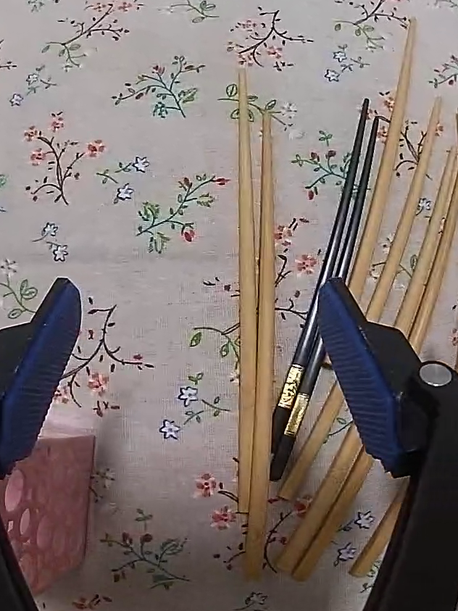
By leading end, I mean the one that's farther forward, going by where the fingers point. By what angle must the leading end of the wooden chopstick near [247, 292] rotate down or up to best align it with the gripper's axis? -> turn it down by 46 deg
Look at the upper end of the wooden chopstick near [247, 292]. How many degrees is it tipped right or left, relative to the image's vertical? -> 0 deg
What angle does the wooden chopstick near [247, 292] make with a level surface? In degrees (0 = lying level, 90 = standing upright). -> 1 deg
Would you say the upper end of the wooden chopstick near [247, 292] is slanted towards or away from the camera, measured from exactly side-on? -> away from the camera
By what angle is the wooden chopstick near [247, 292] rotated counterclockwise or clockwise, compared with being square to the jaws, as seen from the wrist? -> clockwise by 2 deg
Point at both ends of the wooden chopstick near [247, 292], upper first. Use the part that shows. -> [242, 69] and [244, 512]
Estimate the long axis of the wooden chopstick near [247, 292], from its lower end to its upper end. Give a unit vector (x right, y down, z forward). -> (0.01, -0.98, 0.21)
